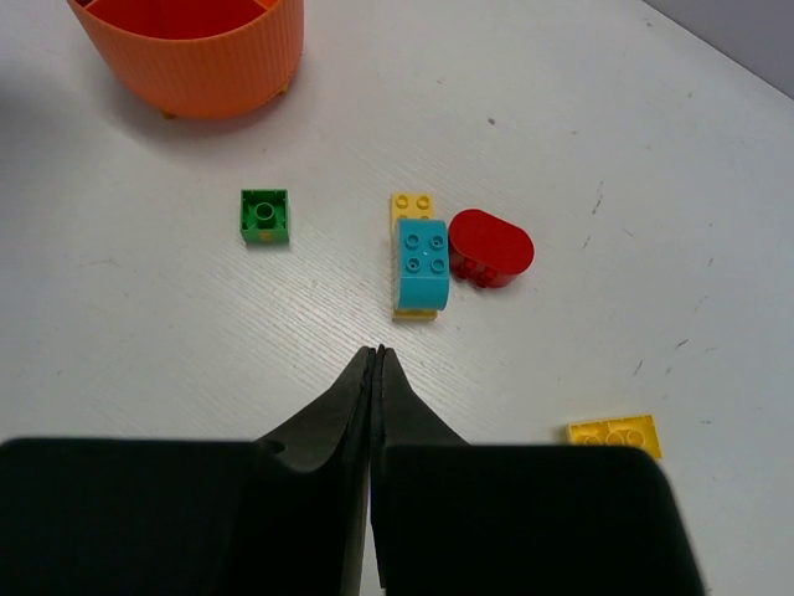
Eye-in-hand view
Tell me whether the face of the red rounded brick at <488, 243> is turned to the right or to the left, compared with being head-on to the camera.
right
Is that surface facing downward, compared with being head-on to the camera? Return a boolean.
false
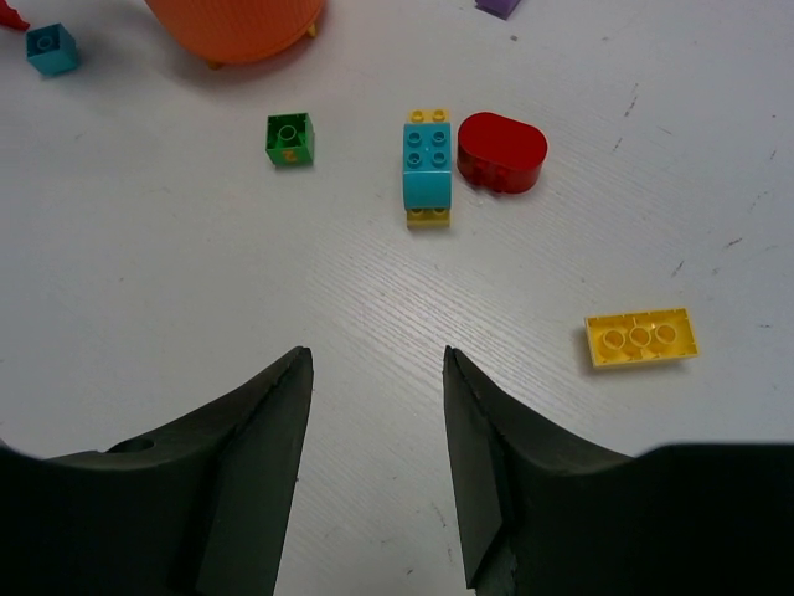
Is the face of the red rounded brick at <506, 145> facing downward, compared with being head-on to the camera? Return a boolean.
false
